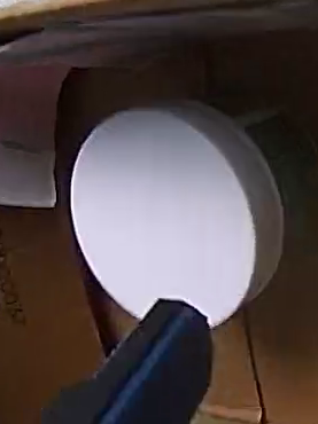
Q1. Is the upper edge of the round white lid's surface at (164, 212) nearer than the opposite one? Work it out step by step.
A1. Normal (right, down, forward): [-0.59, 0.26, -0.76]
Result: Yes.

